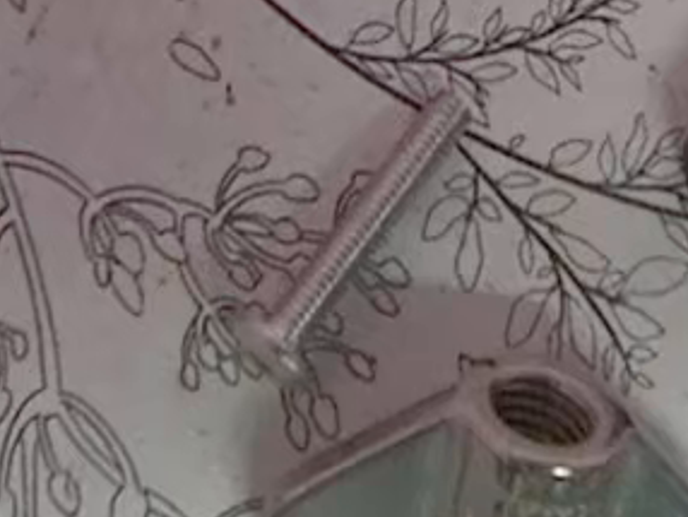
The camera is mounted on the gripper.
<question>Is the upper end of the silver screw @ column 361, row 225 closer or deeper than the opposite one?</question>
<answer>deeper</answer>
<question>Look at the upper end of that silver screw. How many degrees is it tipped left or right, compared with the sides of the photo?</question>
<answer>36 degrees right</answer>
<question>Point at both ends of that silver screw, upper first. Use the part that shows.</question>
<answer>column 461, row 88 and column 254, row 370</answer>
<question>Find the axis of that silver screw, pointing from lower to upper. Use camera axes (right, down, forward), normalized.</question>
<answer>(0.61, -0.76, 0.22)</answer>
